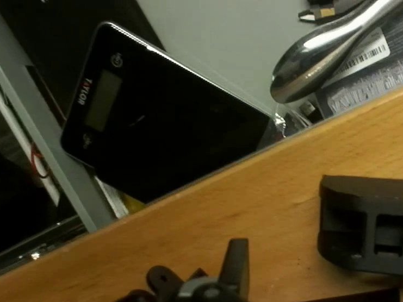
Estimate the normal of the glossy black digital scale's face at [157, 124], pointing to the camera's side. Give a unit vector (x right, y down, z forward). x=-0.37, y=0.19, z=-0.91
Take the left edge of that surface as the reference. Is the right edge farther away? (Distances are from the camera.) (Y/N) N
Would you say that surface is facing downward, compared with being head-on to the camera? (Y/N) Y
